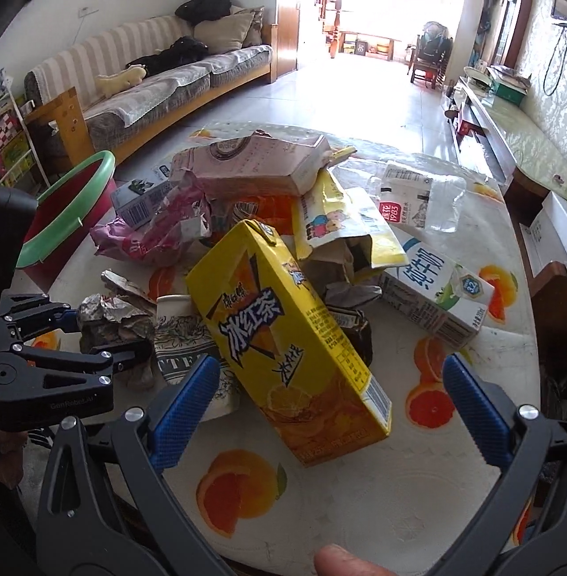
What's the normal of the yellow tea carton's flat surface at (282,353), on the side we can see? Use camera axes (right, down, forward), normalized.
x=-0.42, y=0.06, z=-0.90

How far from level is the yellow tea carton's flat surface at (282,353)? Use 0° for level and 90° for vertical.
42 deg.

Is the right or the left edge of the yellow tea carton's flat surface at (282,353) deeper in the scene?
Left.

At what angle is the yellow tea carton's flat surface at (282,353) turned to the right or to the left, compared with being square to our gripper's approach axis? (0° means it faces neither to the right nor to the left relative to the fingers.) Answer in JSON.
{"direction": "left", "degrees": 16}

